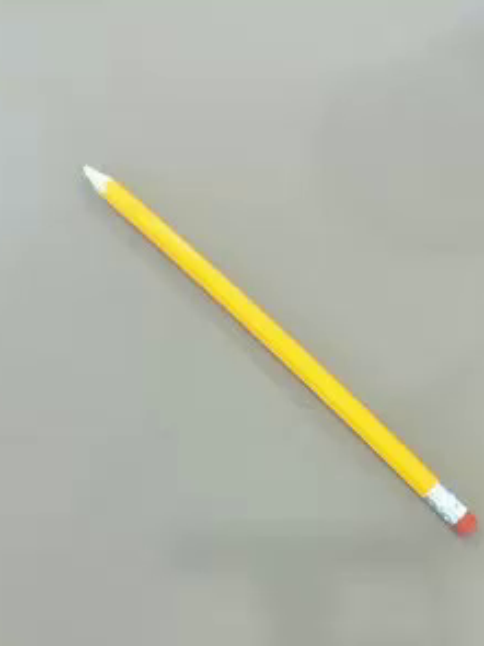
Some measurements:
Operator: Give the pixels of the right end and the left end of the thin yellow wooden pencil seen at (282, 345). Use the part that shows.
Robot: (472, 532) and (82, 169)
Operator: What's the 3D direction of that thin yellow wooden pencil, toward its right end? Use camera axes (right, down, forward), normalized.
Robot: x=0.70, y=0.65, z=-0.31
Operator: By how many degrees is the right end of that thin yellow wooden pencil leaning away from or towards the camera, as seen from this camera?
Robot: 17 degrees towards
